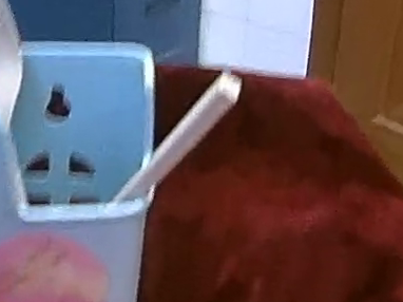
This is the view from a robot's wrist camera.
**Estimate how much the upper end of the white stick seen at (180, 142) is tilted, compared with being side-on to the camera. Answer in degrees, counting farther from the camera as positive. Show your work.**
Ends: upper (238, 77); lower (119, 207)
Axis, lower to upper (right, down, forward): [0.56, -0.56, -0.61]
Result: -39

